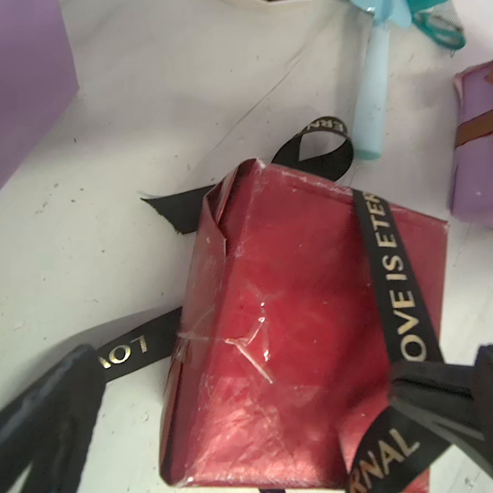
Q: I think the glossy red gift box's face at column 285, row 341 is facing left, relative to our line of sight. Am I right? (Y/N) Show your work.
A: Normal (right, down, forward): [0.28, 0.01, -0.96]
Result: N
